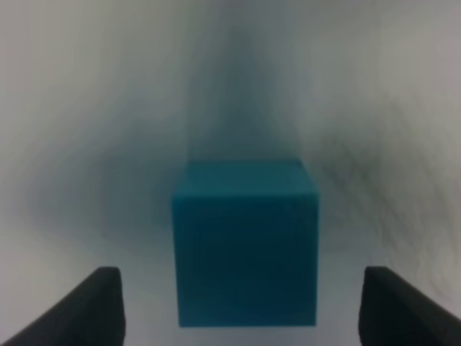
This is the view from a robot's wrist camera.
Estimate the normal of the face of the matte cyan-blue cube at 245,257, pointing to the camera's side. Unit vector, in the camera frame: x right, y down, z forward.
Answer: [-0.03, 0.21, -0.98]
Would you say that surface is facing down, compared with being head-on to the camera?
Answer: Yes
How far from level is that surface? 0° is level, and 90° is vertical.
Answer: 2°
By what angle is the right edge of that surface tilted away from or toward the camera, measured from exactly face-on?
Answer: 0°
